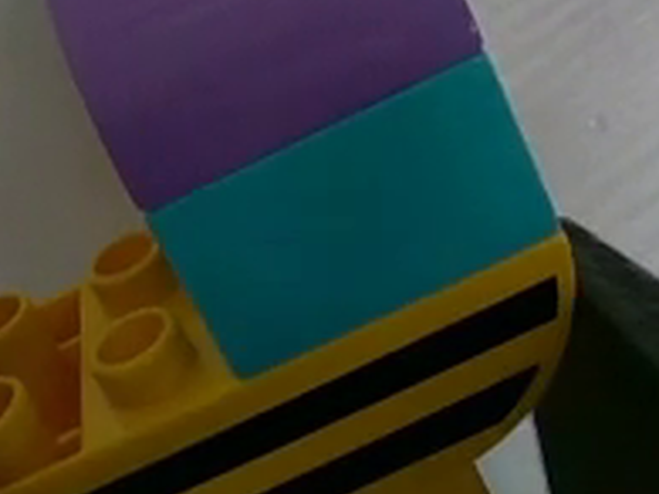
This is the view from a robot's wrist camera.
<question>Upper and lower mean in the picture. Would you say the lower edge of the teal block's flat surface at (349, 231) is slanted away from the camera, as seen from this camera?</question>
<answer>Yep</answer>
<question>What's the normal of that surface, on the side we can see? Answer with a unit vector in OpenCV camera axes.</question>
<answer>x=0.13, y=0.42, z=-0.90</answer>
